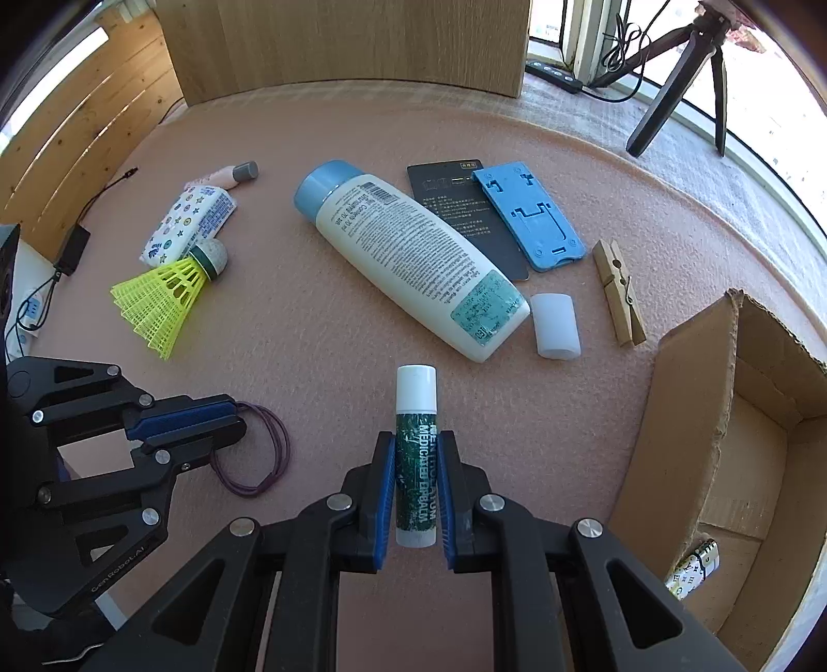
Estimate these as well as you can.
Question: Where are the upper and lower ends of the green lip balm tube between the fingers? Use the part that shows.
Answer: 417,365 and 414,547

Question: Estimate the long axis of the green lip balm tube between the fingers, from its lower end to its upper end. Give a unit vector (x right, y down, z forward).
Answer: (0.02, -0.95, 0.30)

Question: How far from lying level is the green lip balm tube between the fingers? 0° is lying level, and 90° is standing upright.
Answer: 2 degrees

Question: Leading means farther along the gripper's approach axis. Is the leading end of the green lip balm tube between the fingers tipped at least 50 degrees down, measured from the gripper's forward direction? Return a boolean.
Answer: False

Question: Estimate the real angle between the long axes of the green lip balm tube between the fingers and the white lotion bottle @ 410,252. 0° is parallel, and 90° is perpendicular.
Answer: 44 degrees

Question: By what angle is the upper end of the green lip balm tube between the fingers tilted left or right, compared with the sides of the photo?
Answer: 1 degree right

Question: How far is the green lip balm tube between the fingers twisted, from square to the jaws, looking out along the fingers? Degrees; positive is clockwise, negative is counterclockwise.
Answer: 1

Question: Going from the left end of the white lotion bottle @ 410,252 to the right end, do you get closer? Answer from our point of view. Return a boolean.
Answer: True

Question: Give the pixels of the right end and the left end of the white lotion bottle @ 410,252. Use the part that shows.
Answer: 505,340 and 309,173

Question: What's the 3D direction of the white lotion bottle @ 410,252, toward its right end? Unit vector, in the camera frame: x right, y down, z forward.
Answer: (0.69, 0.68, -0.25)

